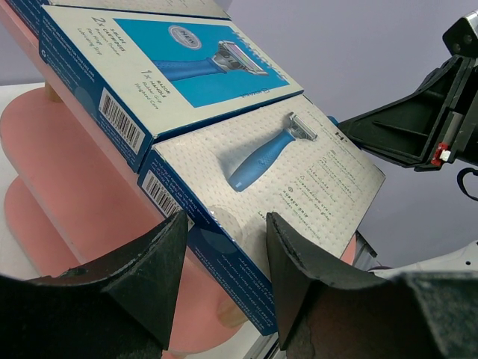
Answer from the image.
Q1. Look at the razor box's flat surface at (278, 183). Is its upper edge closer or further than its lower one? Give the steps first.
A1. Normal (right, down, forward): [0.46, -0.59, -0.66]
Result: Further.

